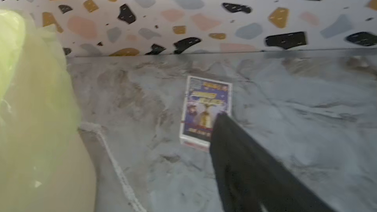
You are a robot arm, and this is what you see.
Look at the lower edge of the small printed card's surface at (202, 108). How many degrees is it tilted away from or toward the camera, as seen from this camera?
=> toward by 28 degrees
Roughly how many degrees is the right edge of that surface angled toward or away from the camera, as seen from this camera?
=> toward by 1 degree
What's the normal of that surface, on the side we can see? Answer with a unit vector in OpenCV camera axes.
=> (-0.04, -0.47, -0.88)
